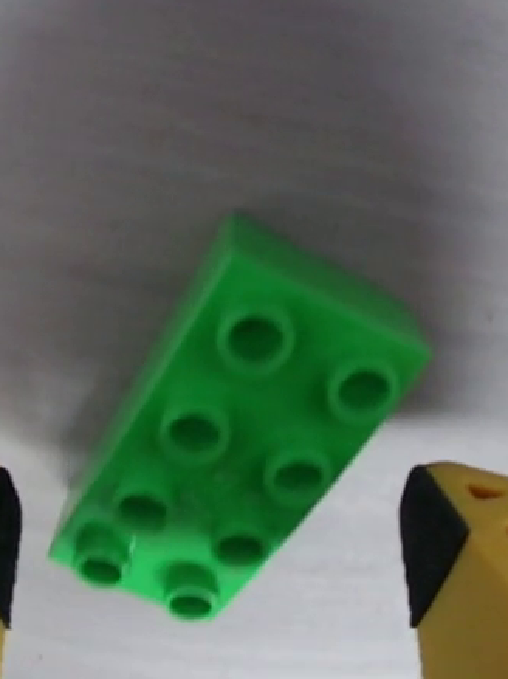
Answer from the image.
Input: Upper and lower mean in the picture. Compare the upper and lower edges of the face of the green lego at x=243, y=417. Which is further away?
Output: lower
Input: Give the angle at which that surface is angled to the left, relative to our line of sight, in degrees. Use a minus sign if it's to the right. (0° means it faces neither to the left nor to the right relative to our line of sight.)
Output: -1
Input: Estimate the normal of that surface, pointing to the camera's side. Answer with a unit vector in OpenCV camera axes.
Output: (0.02, 0.41, -0.91)
